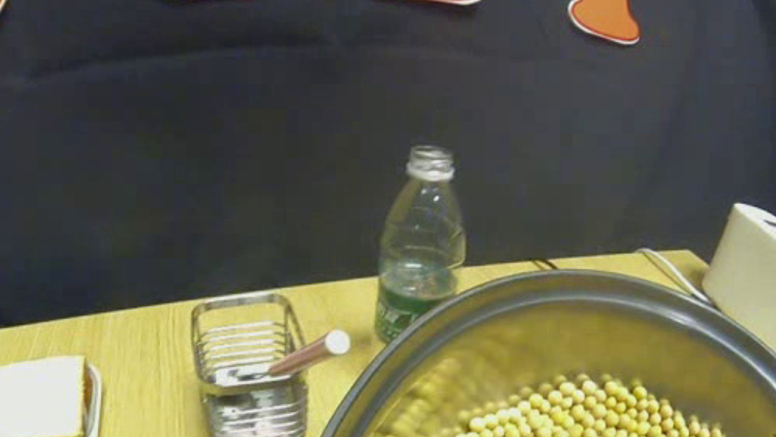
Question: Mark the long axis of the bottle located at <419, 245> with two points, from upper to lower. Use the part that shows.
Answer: <436, 146> and <396, 344>

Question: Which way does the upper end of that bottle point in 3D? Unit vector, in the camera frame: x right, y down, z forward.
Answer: x=0.16, y=-0.97, z=-0.19

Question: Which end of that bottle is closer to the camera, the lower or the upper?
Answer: upper

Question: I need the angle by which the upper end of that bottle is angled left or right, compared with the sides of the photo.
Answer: right by 11°

